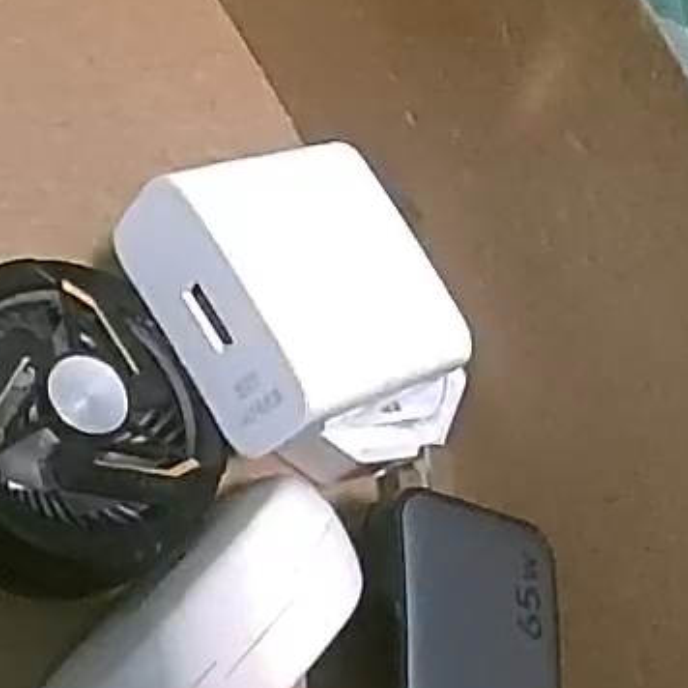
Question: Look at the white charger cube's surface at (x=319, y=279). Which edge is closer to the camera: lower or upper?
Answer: Lower

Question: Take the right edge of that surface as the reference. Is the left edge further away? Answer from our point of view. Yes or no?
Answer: No

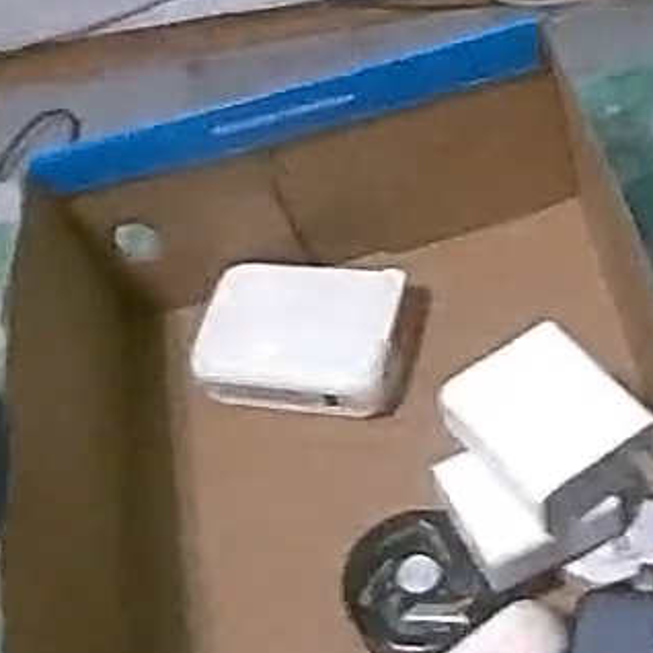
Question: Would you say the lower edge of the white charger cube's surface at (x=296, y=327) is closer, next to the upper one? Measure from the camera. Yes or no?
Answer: Yes

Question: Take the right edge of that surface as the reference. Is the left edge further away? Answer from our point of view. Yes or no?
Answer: Yes

